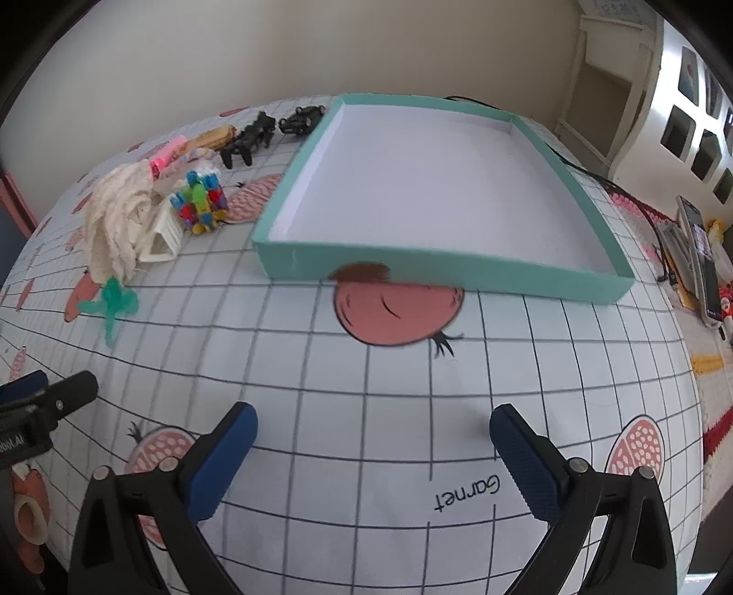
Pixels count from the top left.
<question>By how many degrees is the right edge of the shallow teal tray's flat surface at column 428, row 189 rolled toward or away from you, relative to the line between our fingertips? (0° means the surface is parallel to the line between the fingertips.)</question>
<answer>1° toward.</answer>
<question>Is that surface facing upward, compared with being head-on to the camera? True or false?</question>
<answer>True.</answer>
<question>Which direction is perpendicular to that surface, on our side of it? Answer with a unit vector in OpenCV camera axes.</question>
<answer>(-0.03, -0.57, -0.82)</answer>
